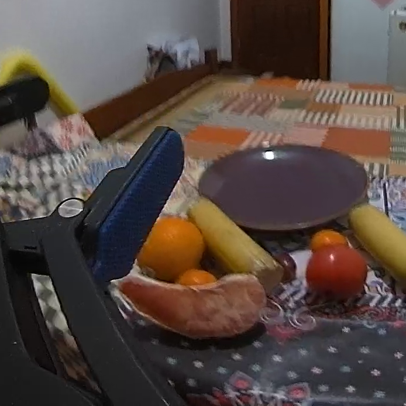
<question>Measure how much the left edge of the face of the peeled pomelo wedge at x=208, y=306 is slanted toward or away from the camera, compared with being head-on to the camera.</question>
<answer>4 degrees away from the camera</answer>
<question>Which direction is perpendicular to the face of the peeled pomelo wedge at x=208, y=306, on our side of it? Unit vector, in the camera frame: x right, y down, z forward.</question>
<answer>x=-0.07, y=-0.17, z=-0.98</answer>
